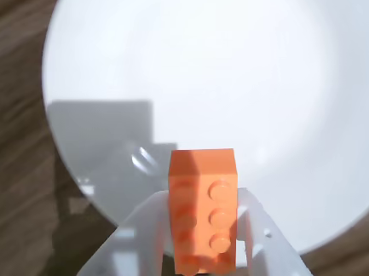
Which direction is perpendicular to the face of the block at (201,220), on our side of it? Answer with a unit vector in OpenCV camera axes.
[-0.01, 0.36, -0.93]
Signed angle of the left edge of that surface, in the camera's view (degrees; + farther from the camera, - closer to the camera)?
-3
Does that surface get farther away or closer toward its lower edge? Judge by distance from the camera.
Farther away.
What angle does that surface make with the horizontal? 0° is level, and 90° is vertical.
22°.
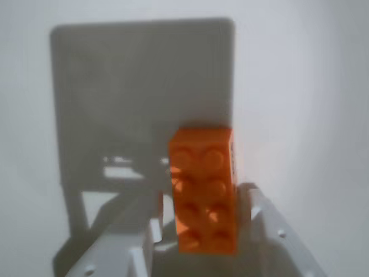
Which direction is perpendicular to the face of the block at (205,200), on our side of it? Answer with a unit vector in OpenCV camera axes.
[-0.22, 0.25, -0.94]
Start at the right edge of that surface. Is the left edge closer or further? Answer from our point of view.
Further.
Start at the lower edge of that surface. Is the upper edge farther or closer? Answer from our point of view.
Closer.
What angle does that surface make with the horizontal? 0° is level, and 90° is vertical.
5°.
